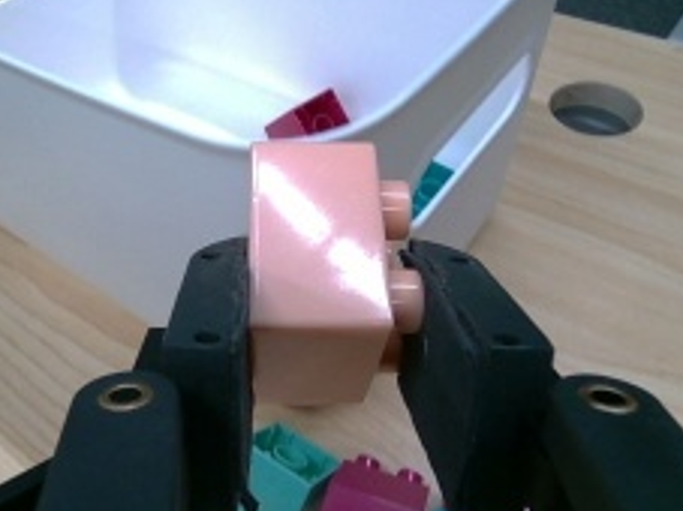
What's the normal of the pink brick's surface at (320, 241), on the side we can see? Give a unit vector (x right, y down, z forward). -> [0.01, -0.49, -0.87]
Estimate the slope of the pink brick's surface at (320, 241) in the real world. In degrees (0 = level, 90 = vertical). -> 11 degrees.
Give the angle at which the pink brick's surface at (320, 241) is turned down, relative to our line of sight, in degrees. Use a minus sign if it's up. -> -30
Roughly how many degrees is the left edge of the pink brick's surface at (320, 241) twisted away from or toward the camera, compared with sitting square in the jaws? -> 5 degrees away.
